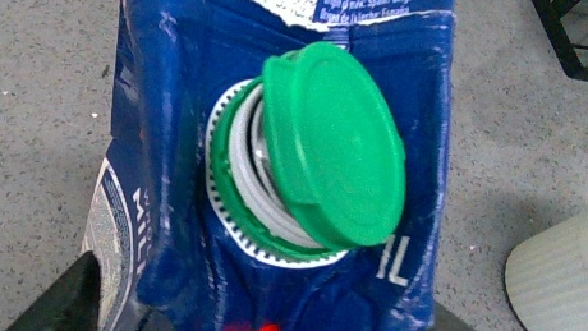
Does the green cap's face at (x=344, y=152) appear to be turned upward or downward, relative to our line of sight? Upward.
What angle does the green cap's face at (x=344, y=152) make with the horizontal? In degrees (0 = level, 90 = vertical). 22 deg.
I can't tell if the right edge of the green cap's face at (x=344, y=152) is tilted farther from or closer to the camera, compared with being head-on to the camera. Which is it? Farther from the camera.
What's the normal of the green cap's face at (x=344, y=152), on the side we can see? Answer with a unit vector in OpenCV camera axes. (0.67, -0.27, -0.69)
